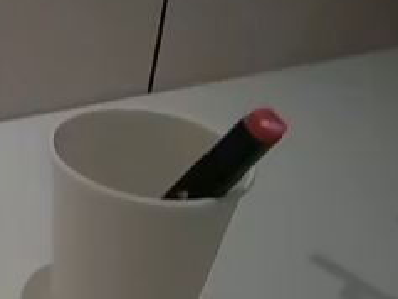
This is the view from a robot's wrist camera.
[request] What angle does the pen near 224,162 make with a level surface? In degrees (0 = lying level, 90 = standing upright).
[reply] 60 deg
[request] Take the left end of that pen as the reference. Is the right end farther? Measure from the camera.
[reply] no
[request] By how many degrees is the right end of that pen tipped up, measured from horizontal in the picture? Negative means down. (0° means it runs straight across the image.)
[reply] 38
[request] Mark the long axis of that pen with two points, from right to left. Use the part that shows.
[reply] 282,118 and 170,204
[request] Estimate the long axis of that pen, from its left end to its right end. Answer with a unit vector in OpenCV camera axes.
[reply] x=0.62, y=-0.56, z=-0.55
